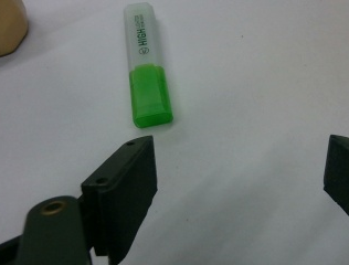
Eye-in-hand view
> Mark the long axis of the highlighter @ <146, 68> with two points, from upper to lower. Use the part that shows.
<139, 3> and <153, 126>
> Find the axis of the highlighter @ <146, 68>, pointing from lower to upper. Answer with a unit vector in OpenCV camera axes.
[-0.14, -0.83, 0.53]
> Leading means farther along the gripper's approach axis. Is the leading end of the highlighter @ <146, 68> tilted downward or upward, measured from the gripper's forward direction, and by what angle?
41° upward
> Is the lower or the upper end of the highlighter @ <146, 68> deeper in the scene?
the upper end
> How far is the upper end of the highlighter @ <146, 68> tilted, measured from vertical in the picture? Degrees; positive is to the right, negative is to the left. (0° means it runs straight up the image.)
-6
